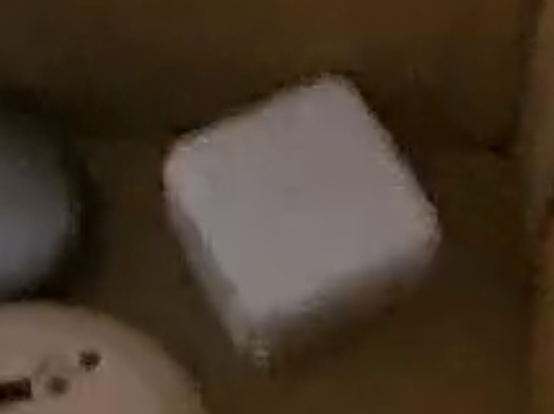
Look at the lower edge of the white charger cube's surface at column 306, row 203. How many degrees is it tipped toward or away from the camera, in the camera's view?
toward by 20°
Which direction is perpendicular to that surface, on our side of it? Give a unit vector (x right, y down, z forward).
[-0.03, -0.34, -0.94]
